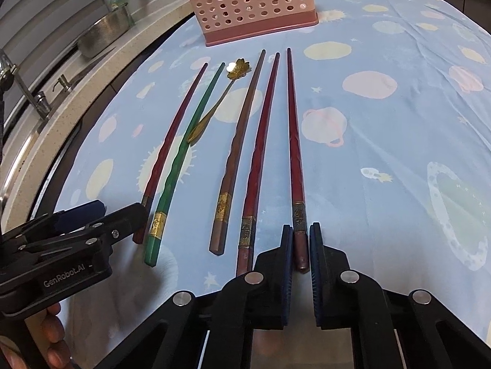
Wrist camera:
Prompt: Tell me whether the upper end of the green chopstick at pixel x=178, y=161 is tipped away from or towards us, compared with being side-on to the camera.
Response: Away

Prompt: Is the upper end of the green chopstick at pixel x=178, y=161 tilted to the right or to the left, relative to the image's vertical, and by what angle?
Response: 20° right

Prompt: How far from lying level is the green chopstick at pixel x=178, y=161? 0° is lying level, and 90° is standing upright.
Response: 1°

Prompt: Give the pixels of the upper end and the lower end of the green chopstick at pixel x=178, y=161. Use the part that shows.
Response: x=224, y=62 and x=149, y=265

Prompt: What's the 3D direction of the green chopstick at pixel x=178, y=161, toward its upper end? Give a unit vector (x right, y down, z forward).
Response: [0.15, -0.85, 0.50]

